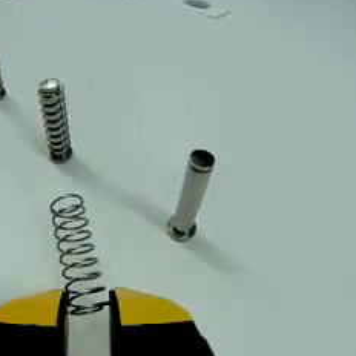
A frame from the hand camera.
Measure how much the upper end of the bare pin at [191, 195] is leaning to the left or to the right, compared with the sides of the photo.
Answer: to the right by 17°
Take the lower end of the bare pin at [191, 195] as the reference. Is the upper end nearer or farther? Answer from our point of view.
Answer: nearer
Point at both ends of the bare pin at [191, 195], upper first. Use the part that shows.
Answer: [204, 149] and [177, 240]
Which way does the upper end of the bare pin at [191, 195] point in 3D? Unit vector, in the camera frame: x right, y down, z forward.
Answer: [0.15, -0.65, -0.75]
